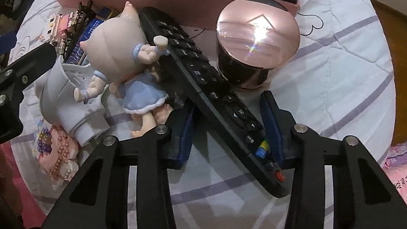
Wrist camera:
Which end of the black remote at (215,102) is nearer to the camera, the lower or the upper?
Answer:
lower
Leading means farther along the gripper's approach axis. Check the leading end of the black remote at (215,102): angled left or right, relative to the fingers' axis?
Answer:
left
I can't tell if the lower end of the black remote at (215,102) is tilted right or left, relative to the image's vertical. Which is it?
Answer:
right
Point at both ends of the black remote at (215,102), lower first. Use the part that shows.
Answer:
(288,193) and (152,2)
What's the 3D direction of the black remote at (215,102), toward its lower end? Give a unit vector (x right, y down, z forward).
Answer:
[0.54, 0.82, -0.19]
